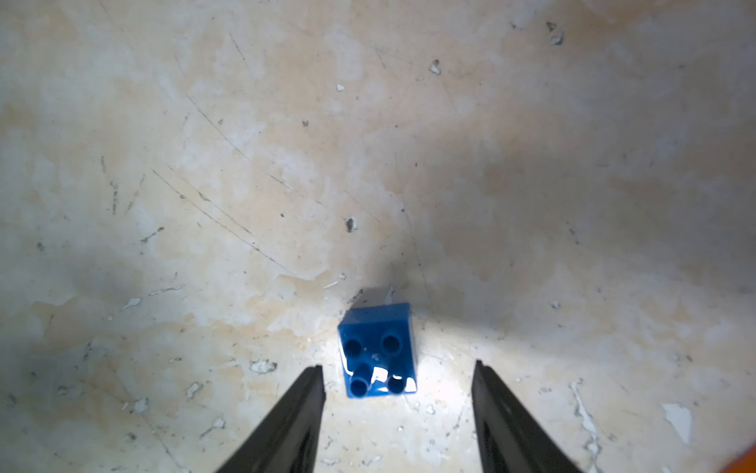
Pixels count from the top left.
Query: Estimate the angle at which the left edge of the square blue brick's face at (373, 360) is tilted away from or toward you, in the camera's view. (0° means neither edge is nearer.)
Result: Away from me by 8 degrees
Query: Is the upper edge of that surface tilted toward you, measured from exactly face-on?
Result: Yes
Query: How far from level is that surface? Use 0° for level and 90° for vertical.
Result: 2 degrees
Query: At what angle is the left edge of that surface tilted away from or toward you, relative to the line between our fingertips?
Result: Away from me by 3 degrees
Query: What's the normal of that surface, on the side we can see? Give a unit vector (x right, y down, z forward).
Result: [-0.10, 0.13, -0.99]
